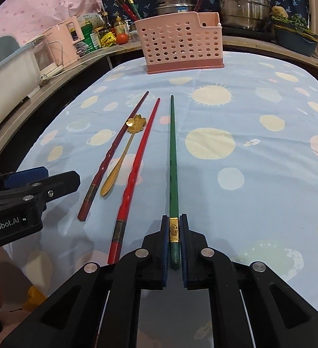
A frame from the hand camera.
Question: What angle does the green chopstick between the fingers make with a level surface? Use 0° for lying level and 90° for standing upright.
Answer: 3°

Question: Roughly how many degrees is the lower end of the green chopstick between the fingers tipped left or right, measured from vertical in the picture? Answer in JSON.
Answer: {"direction": "right", "degrees": 1}

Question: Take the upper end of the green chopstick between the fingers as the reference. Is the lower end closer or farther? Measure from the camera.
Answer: Closer

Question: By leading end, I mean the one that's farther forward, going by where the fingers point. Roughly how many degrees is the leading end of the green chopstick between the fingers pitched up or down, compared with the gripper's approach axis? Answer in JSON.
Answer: {"direction": "up", "degrees": 38}

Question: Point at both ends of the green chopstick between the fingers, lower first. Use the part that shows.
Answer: 174,269 and 172,95

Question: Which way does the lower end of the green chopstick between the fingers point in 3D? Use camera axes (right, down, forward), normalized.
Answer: (-0.04, 0.77, -0.63)

